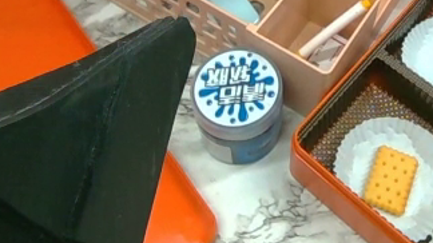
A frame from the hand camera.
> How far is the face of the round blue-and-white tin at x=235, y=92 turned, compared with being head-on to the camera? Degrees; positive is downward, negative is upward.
-25
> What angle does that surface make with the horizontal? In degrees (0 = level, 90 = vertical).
3°
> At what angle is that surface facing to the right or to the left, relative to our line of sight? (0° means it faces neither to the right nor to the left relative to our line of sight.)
left by 8°
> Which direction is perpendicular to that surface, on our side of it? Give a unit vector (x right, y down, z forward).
(-0.15, -0.38, -0.91)
